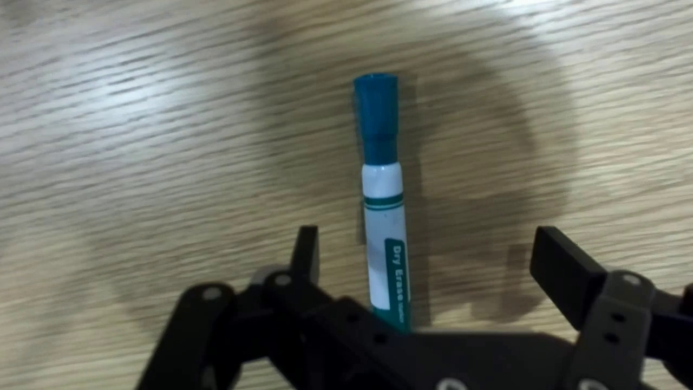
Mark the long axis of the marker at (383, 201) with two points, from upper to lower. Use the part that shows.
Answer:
(374, 73) and (392, 331)
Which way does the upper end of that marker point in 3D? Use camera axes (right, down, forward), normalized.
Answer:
x=-0.09, y=-0.96, z=-0.26
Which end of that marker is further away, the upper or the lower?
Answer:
Lower
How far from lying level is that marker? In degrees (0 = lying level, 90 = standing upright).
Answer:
2 degrees
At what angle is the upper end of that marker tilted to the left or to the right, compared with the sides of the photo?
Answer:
Left by 4 degrees
